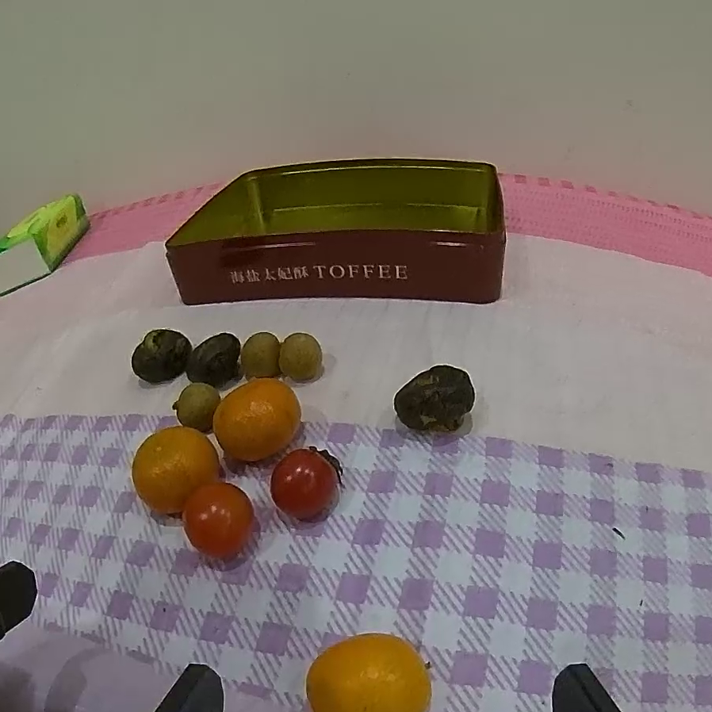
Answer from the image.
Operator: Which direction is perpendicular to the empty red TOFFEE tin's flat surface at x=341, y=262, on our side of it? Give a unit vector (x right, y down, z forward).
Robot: x=-0.19, y=0.61, z=-0.77
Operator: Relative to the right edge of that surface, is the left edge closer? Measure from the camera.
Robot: No.
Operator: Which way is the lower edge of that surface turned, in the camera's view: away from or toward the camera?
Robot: Away.
